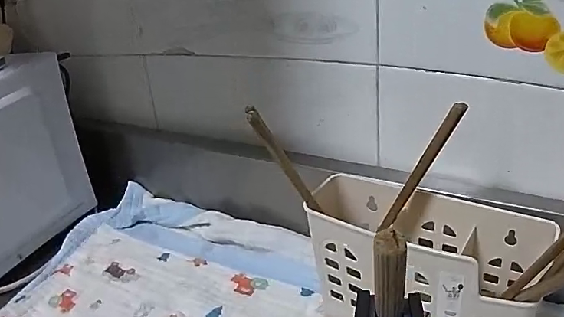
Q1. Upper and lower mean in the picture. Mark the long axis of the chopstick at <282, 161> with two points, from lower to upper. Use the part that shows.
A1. <320, 214> and <246, 107>

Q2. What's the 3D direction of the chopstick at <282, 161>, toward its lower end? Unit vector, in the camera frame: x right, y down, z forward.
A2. x=0.48, y=0.70, z=0.53

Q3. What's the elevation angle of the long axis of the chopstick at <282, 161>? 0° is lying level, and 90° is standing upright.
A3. 66 deg

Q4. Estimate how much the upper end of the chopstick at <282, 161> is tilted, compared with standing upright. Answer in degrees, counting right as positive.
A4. -23

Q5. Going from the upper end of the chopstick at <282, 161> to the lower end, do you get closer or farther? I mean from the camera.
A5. Farther

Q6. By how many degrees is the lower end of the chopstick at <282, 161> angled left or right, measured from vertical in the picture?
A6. 34 deg right

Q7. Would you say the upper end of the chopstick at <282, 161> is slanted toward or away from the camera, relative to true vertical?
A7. Toward

